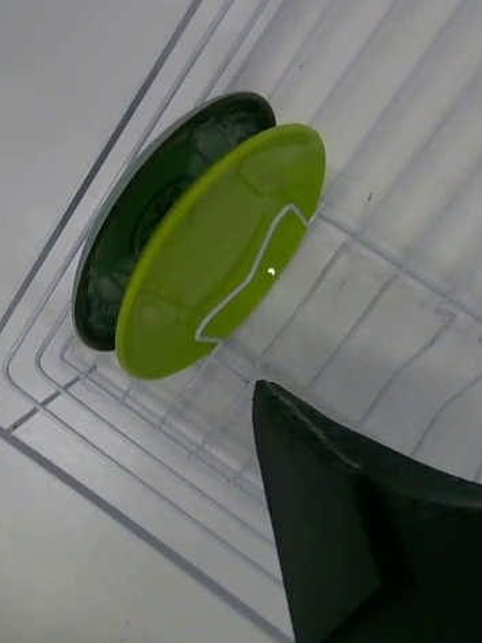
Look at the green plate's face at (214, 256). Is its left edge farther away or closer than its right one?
Closer
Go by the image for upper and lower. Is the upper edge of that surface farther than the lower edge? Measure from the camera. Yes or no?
No
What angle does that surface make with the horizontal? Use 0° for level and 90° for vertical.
68 degrees
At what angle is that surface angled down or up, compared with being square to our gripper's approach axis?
2 degrees down
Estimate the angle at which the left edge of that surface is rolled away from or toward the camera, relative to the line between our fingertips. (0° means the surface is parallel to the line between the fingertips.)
43 degrees toward
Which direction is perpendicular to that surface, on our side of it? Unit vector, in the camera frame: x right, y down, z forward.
[0.74, 0.58, -0.33]
